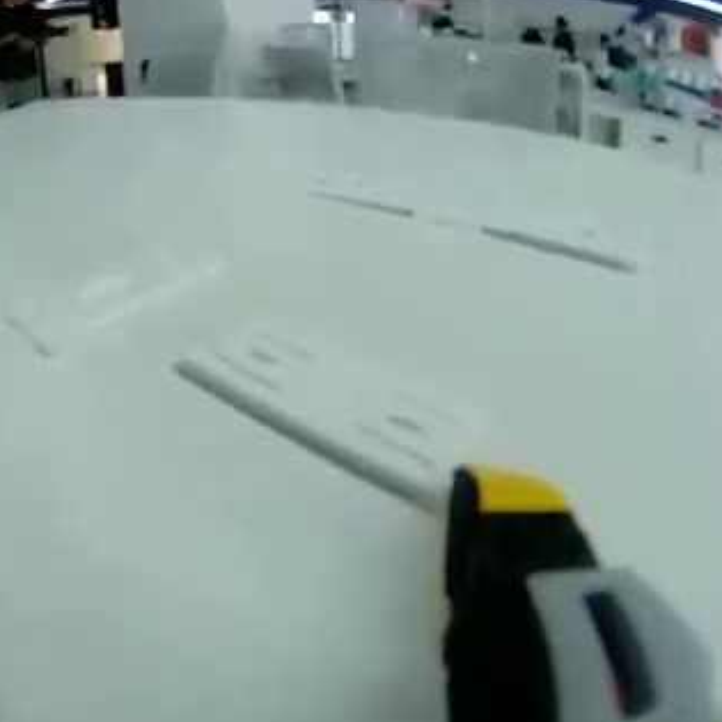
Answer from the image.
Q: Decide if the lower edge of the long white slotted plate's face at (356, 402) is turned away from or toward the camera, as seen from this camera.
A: Toward
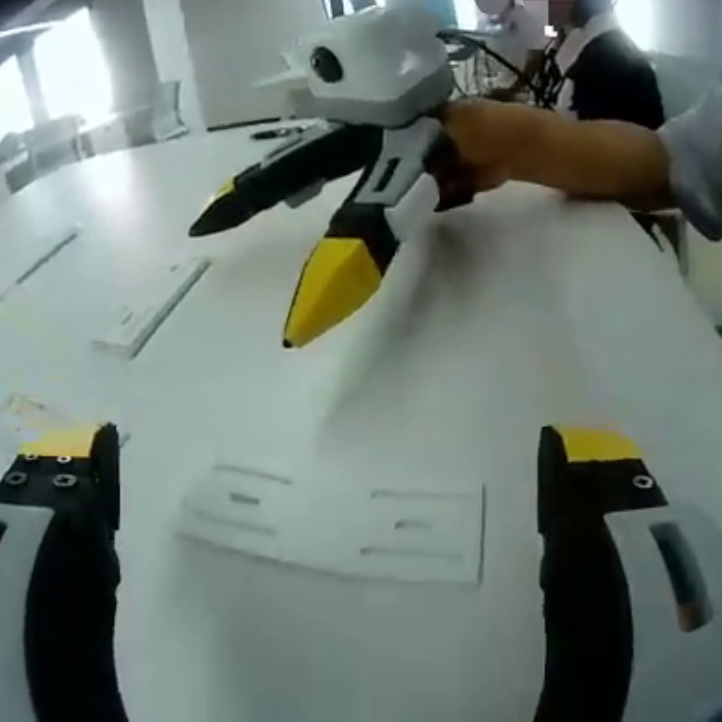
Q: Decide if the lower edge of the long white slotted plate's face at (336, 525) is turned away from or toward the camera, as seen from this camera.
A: Toward
